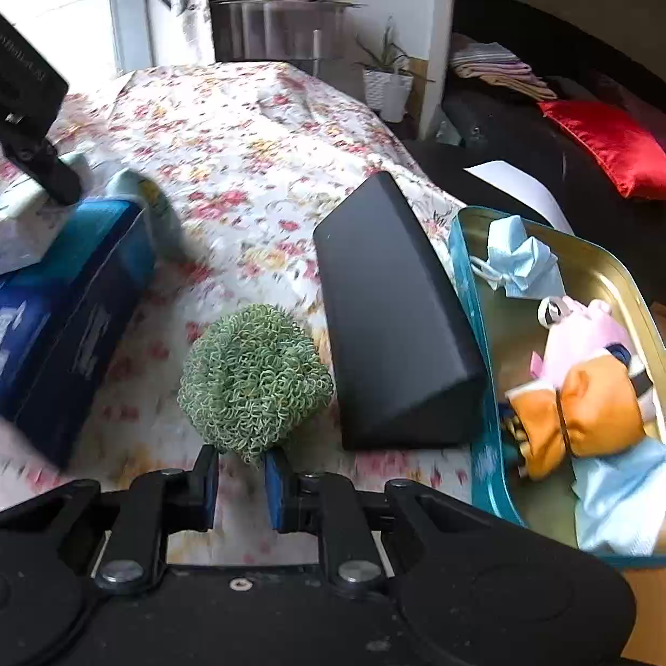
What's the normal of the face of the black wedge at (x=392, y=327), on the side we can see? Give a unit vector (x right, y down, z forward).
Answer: [-0.70, -0.41, -0.59]
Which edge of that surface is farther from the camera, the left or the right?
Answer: The left edge.
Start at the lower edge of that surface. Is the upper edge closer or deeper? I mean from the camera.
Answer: Deeper.
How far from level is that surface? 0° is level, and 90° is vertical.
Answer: 52°.
